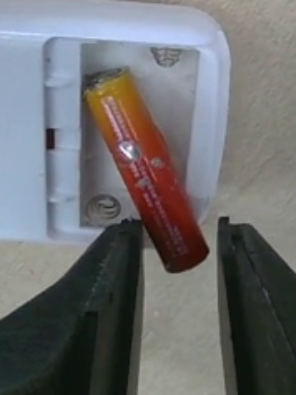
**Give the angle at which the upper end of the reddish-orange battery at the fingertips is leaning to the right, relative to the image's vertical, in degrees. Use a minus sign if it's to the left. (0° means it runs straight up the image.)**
-25

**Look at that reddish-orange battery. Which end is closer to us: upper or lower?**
Upper.

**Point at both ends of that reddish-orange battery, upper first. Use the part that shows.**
<101, 71> and <191, 267>

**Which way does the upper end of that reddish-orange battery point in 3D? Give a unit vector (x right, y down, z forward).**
(-0.41, -0.87, -0.28)

